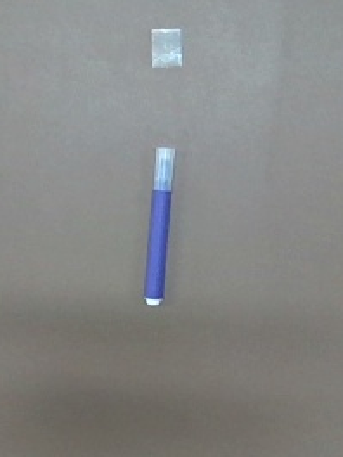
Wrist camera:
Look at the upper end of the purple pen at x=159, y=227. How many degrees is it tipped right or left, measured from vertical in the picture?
Right by 5 degrees
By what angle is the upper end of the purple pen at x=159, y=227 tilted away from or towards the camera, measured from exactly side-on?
Towards by 2 degrees
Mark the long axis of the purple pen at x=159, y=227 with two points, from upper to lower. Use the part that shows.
x=165, y=147 and x=152, y=305
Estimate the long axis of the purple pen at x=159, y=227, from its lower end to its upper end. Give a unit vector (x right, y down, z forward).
(0.08, -1.00, -0.03)
